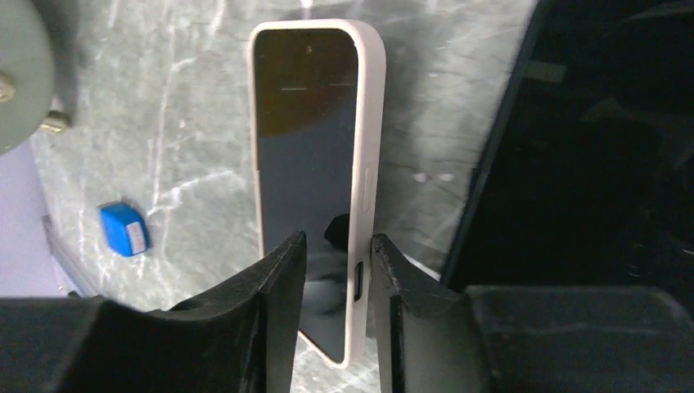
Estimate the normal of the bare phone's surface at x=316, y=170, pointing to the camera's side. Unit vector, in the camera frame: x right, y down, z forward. (-0.69, 0.23, -0.68)
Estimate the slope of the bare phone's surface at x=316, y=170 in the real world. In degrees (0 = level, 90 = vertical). 5 degrees
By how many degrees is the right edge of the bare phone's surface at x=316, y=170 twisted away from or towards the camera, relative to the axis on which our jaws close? towards by 43 degrees
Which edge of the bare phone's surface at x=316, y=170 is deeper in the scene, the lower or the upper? lower
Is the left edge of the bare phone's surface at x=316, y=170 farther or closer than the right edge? farther
